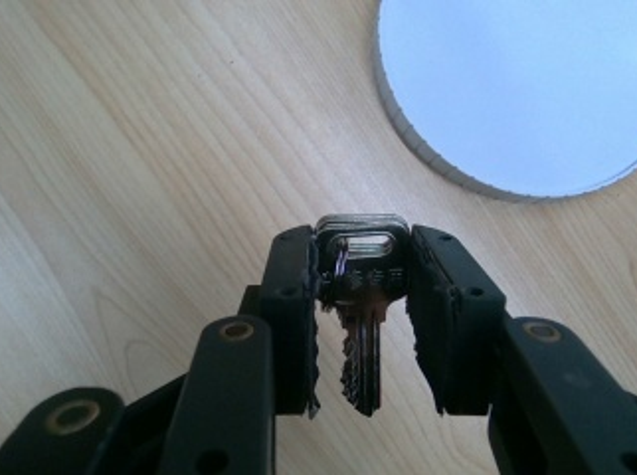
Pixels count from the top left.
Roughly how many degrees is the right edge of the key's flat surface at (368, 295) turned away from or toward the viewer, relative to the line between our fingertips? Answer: away from the viewer by 4 degrees
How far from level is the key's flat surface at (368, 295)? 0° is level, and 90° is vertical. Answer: 5 degrees
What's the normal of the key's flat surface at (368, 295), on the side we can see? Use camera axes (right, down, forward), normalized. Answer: (0.06, -0.01, -1.00)
